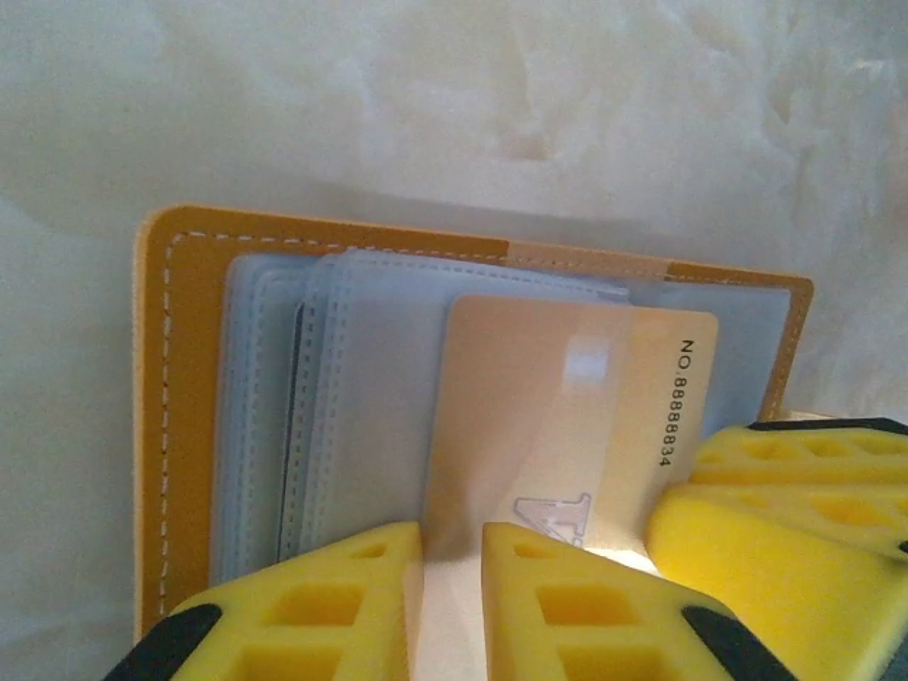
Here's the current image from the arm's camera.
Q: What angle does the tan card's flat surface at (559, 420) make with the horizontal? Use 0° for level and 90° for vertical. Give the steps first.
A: Normal (right, down, forward): [0.41, 0.24, -0.88]
Up: [0.56, 0.22, -0.80]
Result: 10 degrees
